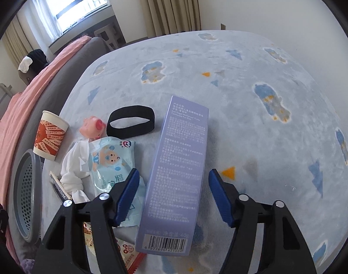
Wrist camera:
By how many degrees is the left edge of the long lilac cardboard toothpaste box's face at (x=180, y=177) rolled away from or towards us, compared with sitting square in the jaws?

15 degrees towards

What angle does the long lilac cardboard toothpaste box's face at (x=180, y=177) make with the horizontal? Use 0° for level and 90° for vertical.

25 degrees

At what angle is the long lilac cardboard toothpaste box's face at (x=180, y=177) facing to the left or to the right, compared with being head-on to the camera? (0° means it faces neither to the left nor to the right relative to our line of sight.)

18 degrees right

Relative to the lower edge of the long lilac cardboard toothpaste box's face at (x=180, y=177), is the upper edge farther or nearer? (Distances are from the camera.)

farther

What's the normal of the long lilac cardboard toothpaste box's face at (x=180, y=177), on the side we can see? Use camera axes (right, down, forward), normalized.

x=0.26, y=-0.44, z=-0.86

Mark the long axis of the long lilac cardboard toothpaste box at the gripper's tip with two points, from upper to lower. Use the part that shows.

(x=188, y=98) and (x=162, y=257)

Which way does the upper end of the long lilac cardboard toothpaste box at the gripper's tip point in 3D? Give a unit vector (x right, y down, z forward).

x=0.16, y=-0.85, z=0.49

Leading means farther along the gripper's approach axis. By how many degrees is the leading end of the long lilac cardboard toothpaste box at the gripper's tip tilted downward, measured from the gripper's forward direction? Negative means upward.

-45

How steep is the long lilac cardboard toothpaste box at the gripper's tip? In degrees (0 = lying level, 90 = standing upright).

2 degrees

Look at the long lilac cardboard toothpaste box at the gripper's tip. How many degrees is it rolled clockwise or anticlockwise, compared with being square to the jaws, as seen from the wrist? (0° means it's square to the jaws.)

13 degrees clockwise

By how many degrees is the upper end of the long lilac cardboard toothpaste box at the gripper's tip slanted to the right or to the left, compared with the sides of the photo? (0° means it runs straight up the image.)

9 degrees right

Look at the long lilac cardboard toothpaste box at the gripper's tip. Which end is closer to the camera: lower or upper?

lower

